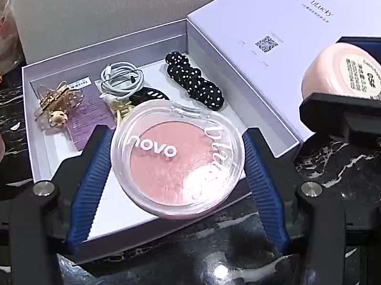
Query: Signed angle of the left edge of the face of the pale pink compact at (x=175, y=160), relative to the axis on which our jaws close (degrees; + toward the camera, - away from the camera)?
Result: -2
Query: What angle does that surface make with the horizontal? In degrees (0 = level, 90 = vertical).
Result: 10°
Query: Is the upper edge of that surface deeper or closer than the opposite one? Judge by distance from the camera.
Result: Deeper
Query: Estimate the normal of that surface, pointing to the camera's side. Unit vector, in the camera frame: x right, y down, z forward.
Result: x=0.03, y=-0.38, z=-0.92
